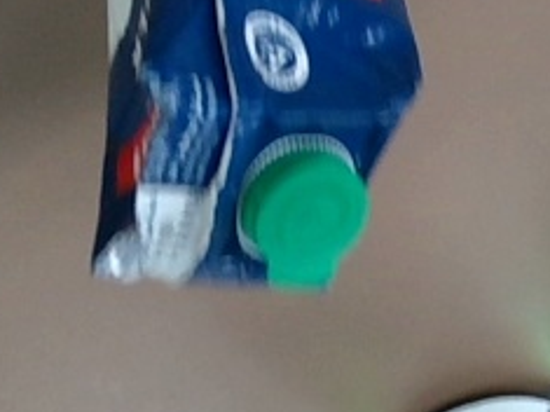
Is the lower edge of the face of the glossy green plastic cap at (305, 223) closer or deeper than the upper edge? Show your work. Normal (right, down, forward): [0.29, 0.49, -0.82]
Result: deeper
